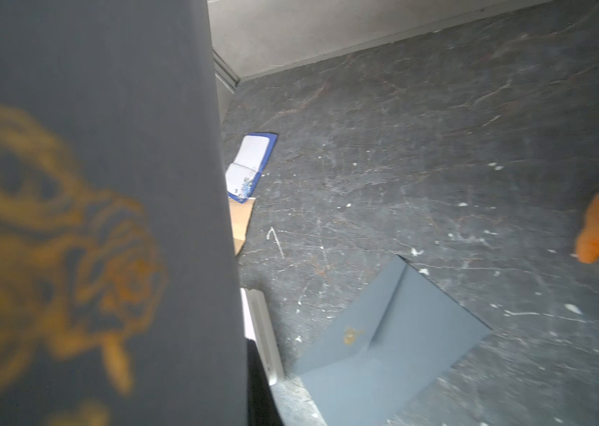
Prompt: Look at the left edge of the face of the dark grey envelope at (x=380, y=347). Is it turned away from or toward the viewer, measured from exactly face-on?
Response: Away from the viewer

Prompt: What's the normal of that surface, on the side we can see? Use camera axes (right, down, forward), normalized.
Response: [-0.51, -0.32, -0.80]

